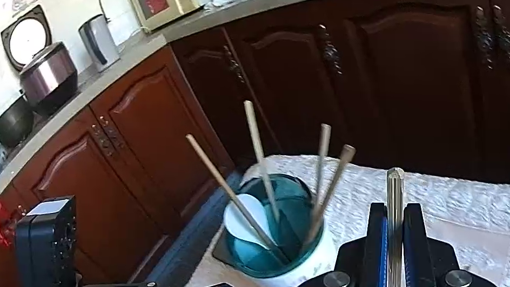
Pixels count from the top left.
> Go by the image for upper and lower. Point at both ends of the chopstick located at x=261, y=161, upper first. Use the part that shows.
x=247, y=99 and x=278, y=223
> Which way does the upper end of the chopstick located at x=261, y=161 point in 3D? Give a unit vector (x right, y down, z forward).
[-0.24, -0.96, -0.18]
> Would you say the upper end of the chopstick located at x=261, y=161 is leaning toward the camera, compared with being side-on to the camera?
Yes.
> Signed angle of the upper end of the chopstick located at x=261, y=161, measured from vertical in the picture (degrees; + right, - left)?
-14
